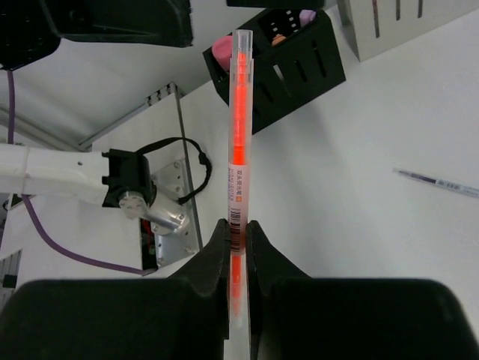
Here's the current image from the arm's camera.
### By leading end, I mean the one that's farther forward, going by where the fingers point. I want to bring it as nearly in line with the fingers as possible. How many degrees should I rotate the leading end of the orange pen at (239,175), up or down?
Turn it down by 59 degrees.

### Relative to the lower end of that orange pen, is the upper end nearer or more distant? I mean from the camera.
Nearer.

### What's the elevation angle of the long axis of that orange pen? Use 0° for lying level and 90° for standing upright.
37 degrees.

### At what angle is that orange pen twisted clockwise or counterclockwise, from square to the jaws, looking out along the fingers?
Clockwise by 2 degrees.

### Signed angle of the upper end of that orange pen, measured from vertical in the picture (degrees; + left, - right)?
-1

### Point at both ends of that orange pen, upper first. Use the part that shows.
(241,30) and (236,316)

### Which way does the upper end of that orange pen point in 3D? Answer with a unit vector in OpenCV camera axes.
[0.02, -0.95, -0.30]

